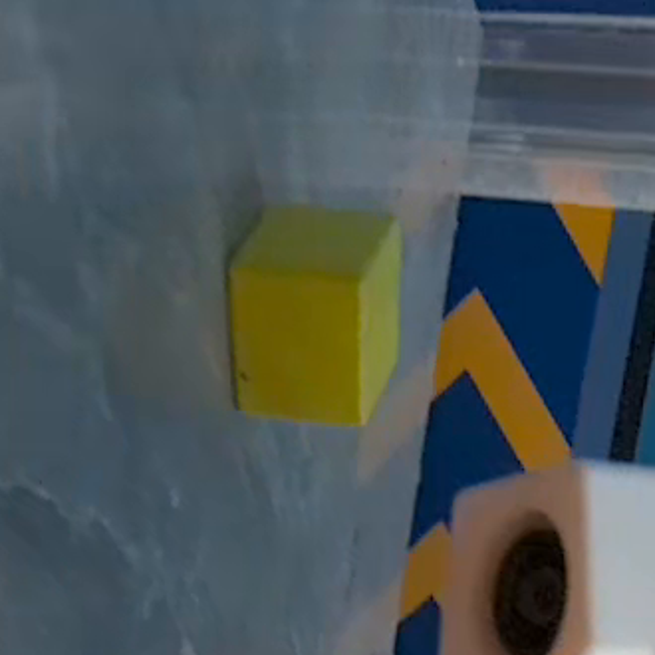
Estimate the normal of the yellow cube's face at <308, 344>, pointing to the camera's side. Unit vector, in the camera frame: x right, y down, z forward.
x=-0.26, y=0.37, z=-0.89

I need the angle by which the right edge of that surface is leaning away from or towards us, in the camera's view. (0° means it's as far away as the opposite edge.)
17° towards us.

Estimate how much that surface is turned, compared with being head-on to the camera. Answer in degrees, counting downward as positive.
23

